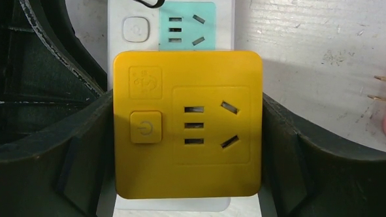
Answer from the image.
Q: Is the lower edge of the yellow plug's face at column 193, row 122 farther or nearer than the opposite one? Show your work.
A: Normal (right, down, forward): [0.01, 0.17, -0.99]
Result: farther
